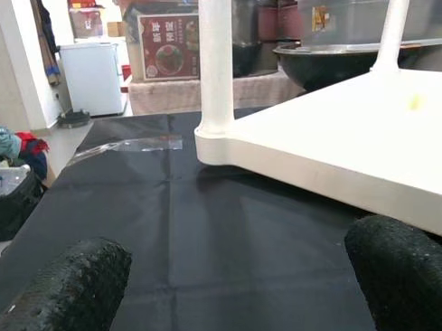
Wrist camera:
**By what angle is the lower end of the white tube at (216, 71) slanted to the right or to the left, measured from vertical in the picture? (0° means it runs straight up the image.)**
To the right by 1 degree

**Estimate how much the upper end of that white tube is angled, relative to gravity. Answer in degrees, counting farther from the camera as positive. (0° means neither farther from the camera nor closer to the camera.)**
2

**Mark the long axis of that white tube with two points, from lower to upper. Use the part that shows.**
(218, 135) and (215, 0)

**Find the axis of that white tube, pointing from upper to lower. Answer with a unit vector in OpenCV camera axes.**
x=0.02, y=0.95, z=0.32

